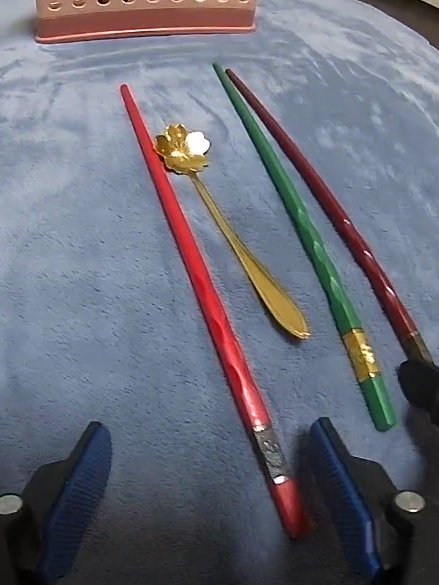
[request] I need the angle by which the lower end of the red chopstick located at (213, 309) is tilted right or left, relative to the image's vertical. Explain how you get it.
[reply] Ends: lower (301, 536); upper (122, 84)
Result: Right by 22 deg
